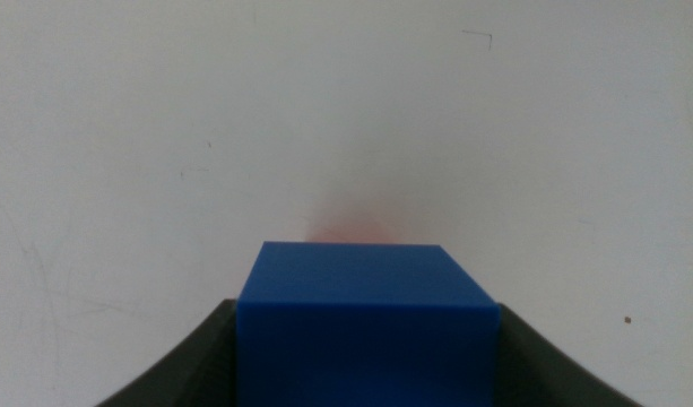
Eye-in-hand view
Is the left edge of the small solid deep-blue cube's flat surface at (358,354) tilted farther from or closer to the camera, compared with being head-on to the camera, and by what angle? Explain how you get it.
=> Normal (right, down, forward): x=0.11, y=-0.10, z=-0.99
Result: closer by 8°
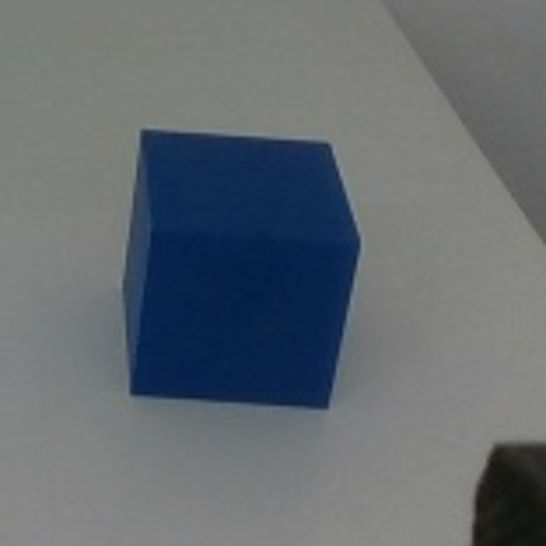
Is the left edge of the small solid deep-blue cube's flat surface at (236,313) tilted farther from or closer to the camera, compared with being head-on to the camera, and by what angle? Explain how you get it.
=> Normal (right, down, forward): x=0.10, y=0.59, z=-0.80
Result: closer by 5°
